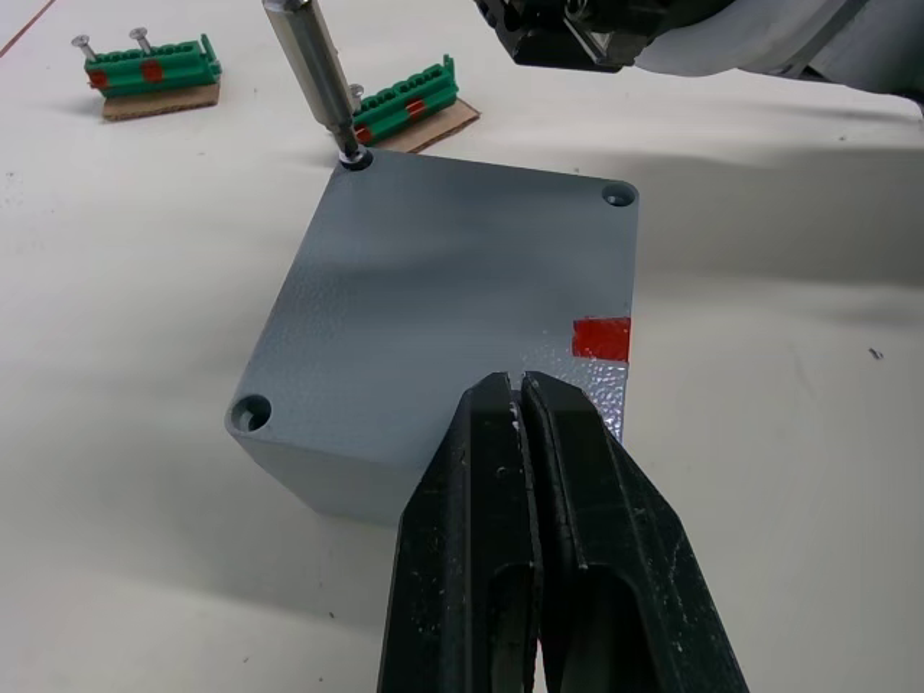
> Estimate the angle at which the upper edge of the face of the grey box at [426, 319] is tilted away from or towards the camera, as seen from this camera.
away from the camera by 33 degrees
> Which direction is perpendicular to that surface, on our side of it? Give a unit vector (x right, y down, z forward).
x=0.03, y=-0.51, z=-0.86
